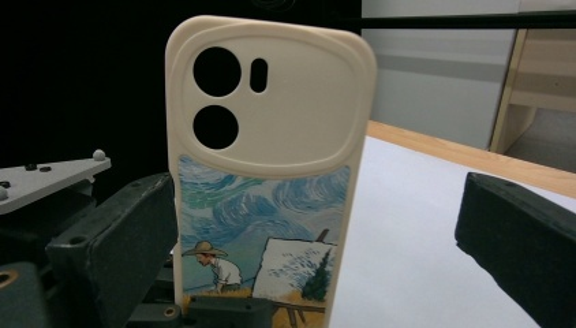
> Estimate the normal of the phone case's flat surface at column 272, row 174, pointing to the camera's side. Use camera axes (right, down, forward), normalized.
x=0.04, y=0.32, z=-0.95
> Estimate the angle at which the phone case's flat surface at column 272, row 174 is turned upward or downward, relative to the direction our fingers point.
1° downward
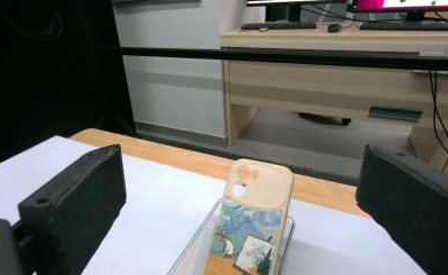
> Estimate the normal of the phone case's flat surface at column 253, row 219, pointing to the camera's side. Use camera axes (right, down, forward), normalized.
x=-0.30, y=-0.40, z=-0.87
